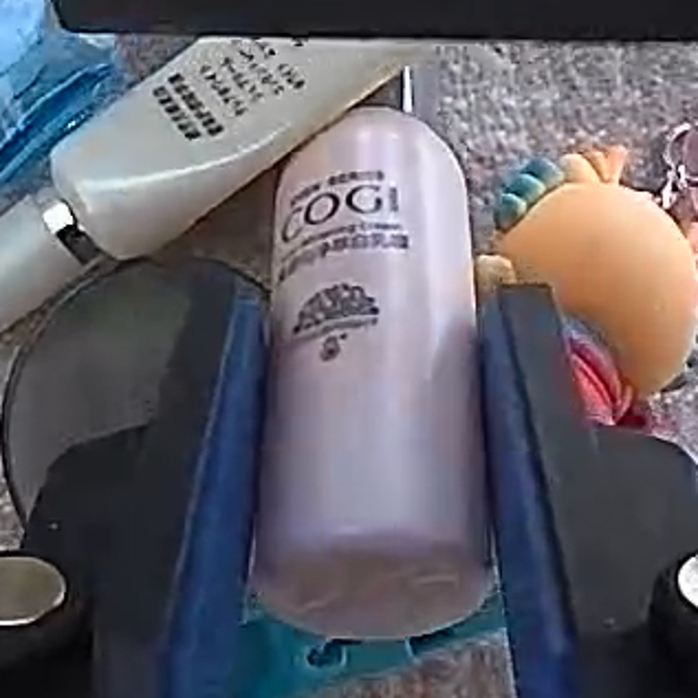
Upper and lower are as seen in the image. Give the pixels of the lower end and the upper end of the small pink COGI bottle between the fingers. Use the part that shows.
column 378, row 639 and column 374, row 108
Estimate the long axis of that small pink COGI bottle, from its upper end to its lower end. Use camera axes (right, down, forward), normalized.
[-0.01, 0.84, -0.54]
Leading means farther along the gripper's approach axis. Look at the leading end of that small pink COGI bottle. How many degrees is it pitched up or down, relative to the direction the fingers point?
26 deg up
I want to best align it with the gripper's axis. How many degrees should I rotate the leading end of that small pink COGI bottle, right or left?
0 deg
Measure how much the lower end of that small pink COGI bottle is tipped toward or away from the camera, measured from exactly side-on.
33 deg toward
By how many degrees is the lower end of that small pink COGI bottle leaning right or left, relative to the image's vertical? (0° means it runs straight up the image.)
0 deg
